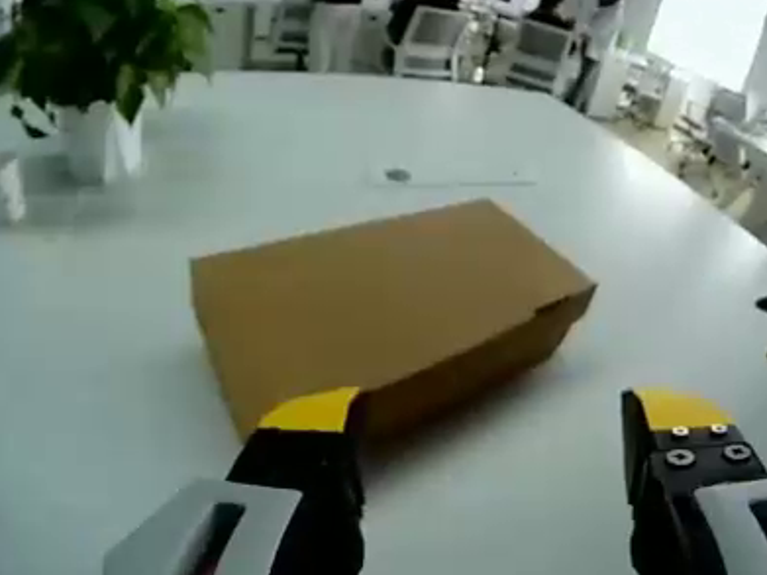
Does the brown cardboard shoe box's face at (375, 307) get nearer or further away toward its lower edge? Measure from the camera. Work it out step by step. Normal (right, down, forward): (0.08, -0.73, -0.68)
Result: nearer
